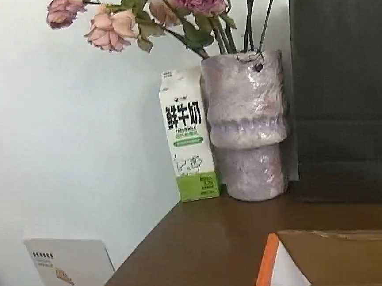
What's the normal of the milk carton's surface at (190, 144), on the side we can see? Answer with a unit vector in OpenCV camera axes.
[-0.20, 0.22, -0.96]
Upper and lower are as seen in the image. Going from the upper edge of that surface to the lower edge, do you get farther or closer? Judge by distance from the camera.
Farther
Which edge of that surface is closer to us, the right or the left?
Right
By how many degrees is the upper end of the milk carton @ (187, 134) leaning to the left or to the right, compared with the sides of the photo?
Left by 11°
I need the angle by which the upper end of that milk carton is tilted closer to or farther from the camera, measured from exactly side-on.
Closer by 9°
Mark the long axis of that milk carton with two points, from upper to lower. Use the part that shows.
(175, 69) and (201, 200)
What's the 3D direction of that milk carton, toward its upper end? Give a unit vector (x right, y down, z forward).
[-0.21, -0.96, -0.17]
